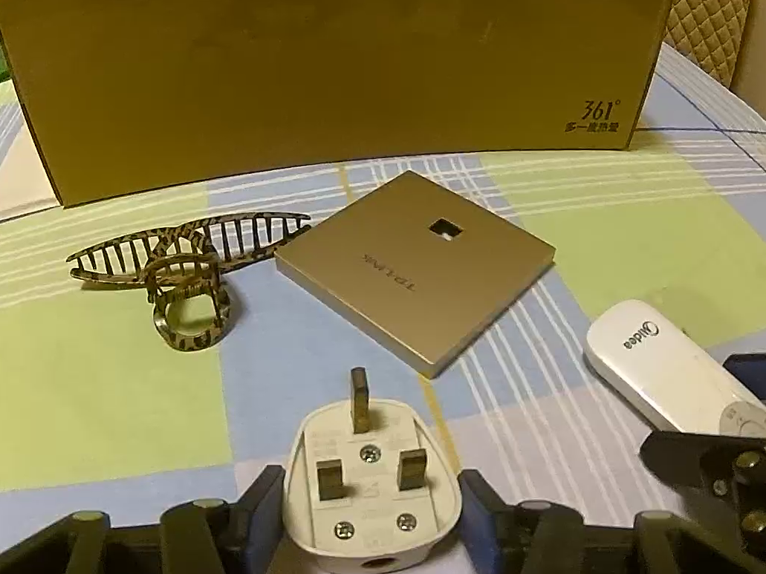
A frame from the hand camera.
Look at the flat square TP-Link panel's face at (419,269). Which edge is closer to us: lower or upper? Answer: lower
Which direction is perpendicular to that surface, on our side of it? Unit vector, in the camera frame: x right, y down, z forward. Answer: [0.03, -0.69, -0.72]
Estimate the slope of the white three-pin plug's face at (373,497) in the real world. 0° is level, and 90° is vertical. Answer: 3°
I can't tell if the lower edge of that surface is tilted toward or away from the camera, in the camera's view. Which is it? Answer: toward
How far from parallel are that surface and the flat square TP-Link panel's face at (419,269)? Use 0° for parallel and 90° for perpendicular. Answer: 3°
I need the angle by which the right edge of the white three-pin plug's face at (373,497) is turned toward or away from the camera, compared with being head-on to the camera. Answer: away by 1°
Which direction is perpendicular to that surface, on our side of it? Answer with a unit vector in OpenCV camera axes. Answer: [0.02, -0.73, -0.69]
